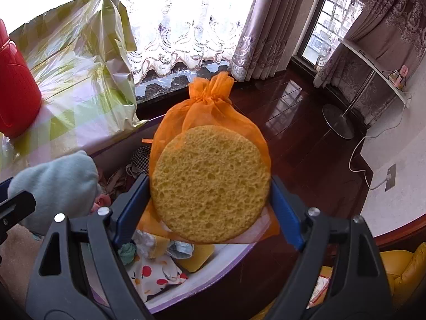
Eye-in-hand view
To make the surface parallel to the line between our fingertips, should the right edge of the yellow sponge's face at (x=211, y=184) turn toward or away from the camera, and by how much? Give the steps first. Normal (right, down, forward): (-0.04, -0.24, -0.97)
Line between the fingertips: (1.00, 0.00, 0.02)
Result: Turn it away from the camera by 3°
